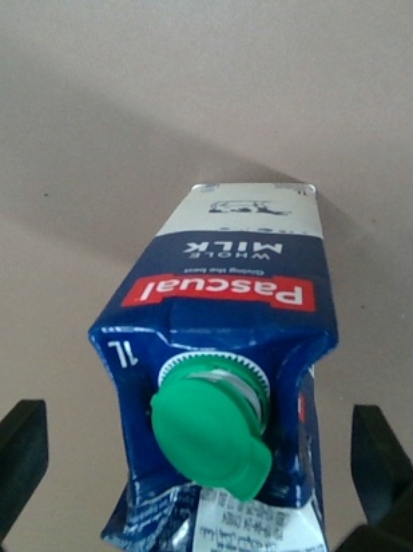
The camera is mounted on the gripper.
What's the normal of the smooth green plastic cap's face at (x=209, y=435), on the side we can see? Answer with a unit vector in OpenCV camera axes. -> [-0.38, 0.22, -0.90]
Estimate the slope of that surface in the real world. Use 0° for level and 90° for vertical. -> 16°
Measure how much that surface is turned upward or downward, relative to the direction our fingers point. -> 4° down
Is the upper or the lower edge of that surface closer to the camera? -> upper
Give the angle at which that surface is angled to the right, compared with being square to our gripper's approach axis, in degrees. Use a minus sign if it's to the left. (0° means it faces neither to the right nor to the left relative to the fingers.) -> -19
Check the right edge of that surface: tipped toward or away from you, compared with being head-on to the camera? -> toward
